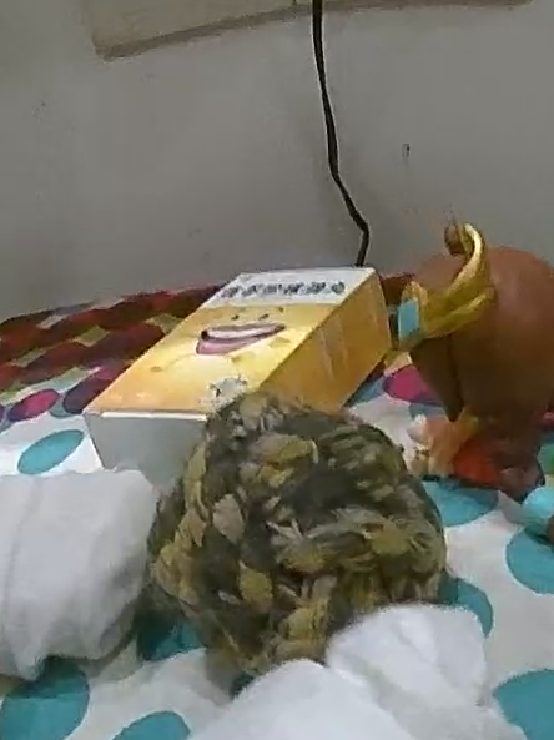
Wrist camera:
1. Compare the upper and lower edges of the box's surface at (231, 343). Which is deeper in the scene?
Upper
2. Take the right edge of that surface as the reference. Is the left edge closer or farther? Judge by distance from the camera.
Farther
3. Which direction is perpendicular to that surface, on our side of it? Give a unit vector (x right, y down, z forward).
[-0.25, -0.85, -0.45]
